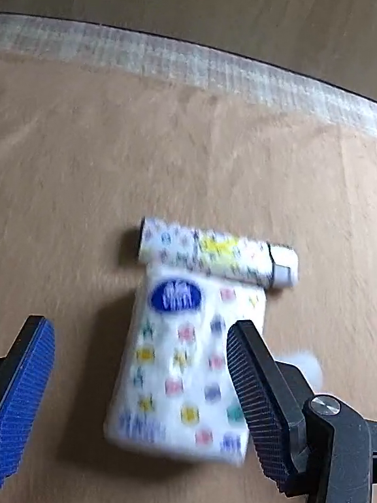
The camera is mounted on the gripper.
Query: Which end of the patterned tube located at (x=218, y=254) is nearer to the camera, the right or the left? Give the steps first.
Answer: Ends: right (x=298, y=274); left (x=138, y=234)
Axis, left to right (right, down, forward): x=0.96, y=0.24, z=0.15
Result: left
